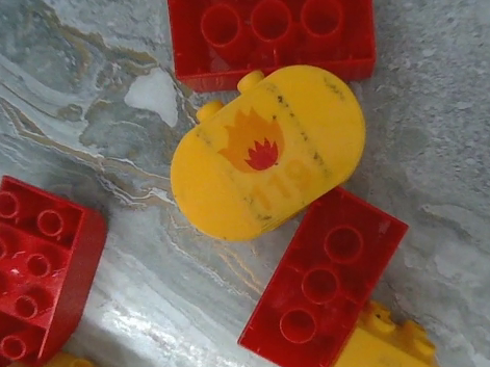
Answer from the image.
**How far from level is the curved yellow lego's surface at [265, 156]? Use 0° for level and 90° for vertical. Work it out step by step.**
Normal (right, down, forward): (-0.23, -0.03, -0.97)
Up: (-0.24, -0.02, -0.97)
Result: 1°

